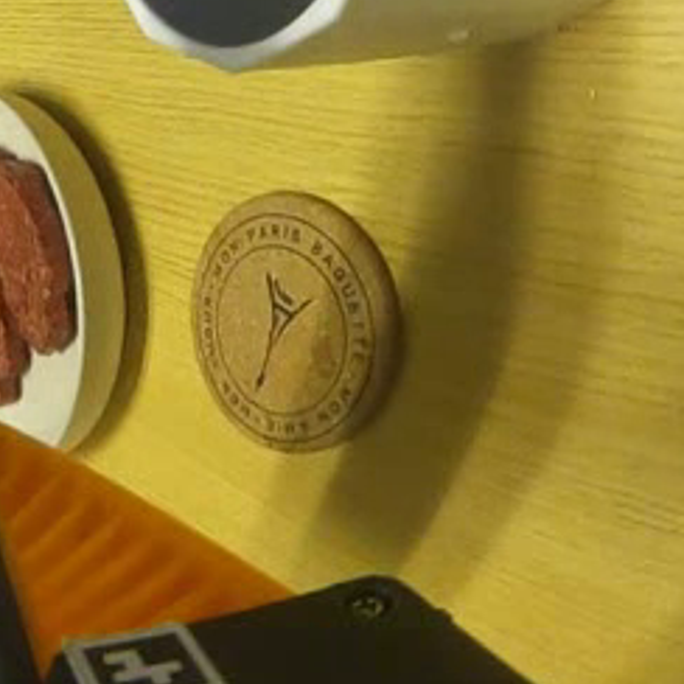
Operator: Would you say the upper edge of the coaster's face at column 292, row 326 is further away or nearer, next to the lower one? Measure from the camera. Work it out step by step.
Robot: Normal (right, down, forward): x=-0.70, y=0.18, z=-0.69
Result: nearer
